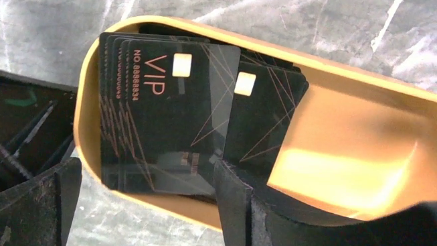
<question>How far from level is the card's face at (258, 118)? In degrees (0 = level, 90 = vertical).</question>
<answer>8 degrees.</answer>
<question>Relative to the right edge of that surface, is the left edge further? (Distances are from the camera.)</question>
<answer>Nope.</answer>
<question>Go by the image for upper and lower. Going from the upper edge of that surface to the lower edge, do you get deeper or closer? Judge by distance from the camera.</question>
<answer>Deeper.</answer>
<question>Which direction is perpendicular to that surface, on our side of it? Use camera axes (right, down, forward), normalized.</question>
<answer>[0.08, 0.36, -0.93]</answer>
